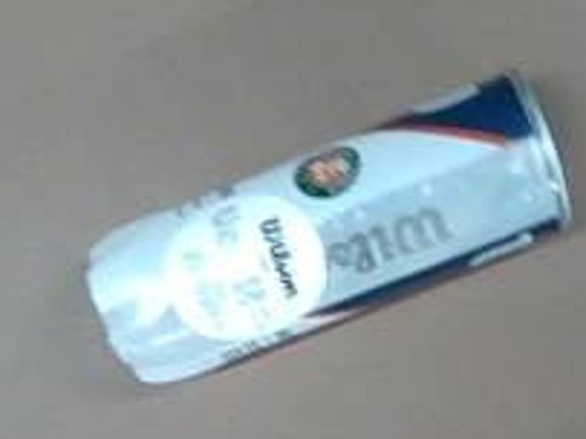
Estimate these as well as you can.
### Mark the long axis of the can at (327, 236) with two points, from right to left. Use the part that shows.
(554, 142) and (105, 329)

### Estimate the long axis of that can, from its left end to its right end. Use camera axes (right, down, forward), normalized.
[0.92, -0.38, -0.07]

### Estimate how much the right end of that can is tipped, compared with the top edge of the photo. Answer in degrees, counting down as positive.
-23

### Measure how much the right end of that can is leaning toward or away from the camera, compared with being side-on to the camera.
3° toward.

